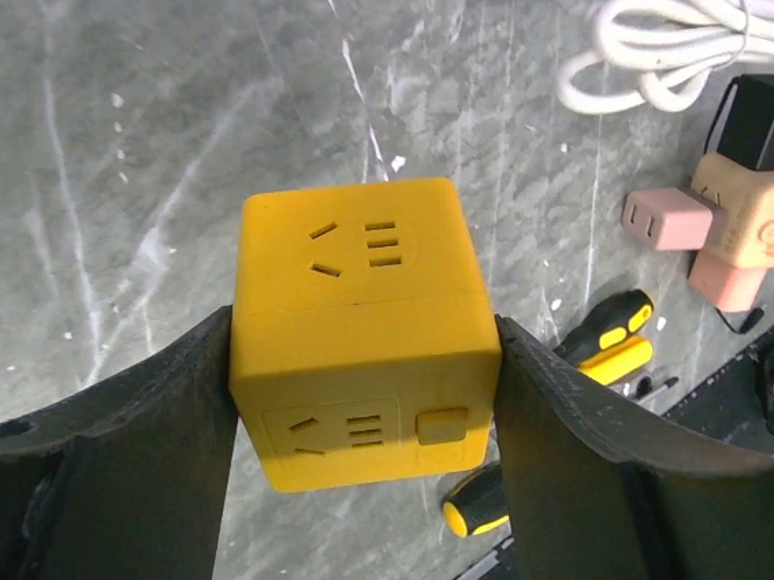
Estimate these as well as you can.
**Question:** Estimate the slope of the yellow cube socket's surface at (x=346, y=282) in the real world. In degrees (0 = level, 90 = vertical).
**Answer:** 58°

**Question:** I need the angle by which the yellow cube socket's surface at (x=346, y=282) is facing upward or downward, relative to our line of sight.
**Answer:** 38° upward

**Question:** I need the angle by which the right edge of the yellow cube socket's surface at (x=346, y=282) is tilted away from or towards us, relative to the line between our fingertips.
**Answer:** 1° towards us

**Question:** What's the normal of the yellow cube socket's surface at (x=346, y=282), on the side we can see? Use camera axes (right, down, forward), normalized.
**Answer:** (-0.03, -0.60, -0.80)

